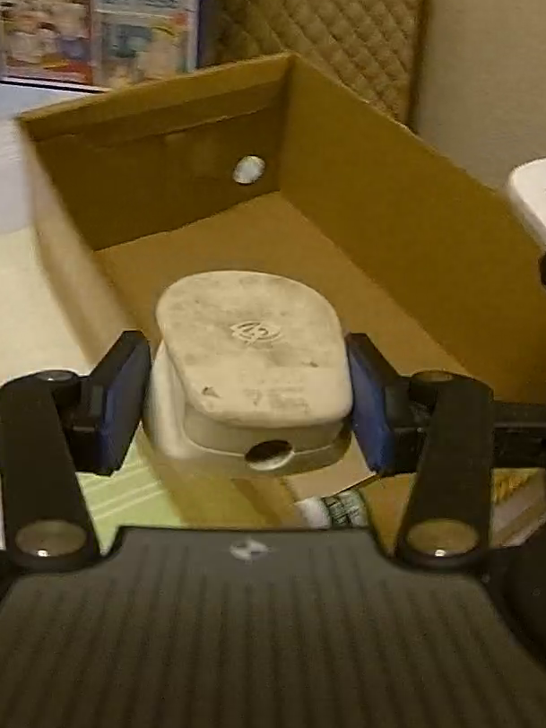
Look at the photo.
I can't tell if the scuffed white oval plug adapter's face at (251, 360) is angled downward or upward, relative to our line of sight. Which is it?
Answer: up
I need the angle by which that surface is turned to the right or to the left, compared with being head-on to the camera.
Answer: 8° right
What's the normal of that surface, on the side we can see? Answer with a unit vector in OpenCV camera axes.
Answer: [0.14, -0.59, -0.80]
